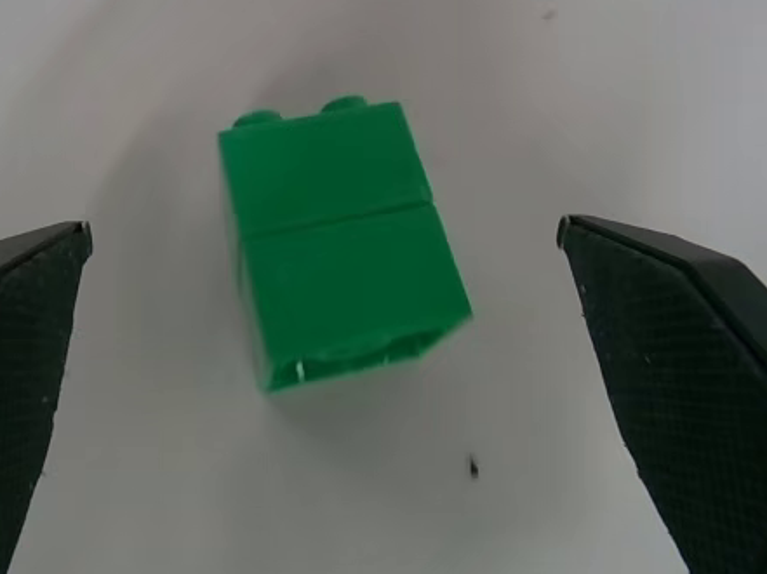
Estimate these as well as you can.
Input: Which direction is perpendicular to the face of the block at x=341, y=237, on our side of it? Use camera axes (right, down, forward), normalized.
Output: [0.16, -0.25, -0.95]
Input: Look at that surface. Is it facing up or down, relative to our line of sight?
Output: up
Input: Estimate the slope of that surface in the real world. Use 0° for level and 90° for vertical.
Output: 2°
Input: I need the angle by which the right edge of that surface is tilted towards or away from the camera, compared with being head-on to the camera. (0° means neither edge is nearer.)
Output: 6° away
